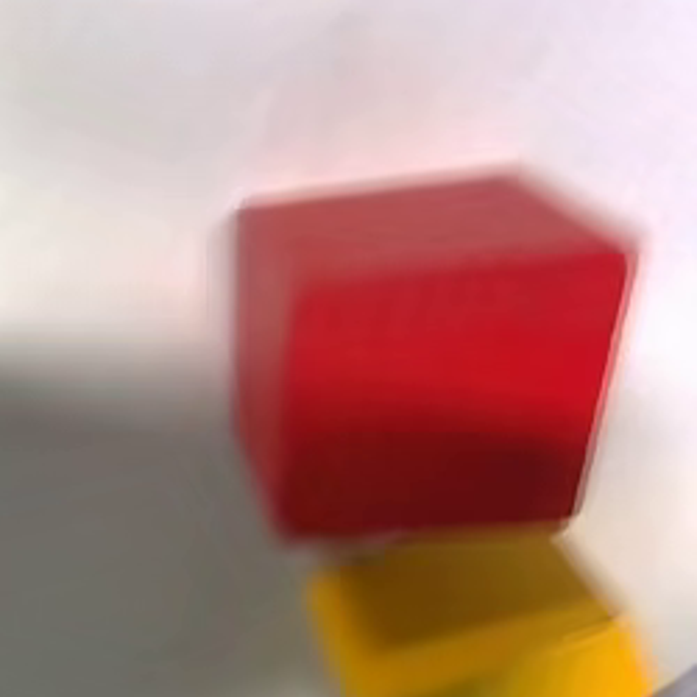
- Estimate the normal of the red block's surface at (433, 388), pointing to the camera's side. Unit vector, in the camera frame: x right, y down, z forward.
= x=0.23, y=0.39, z=-0.89
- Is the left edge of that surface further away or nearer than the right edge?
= nearer
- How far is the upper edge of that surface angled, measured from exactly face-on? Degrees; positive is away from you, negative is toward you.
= -26
